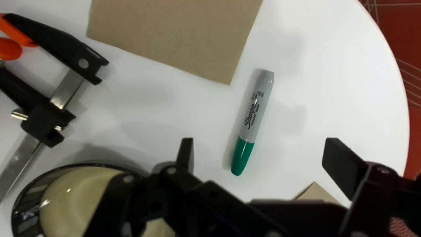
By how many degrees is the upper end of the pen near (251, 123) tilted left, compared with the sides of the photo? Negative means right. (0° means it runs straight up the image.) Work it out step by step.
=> Ends: upper (268, 70); lower (234, 174)
Result: -18
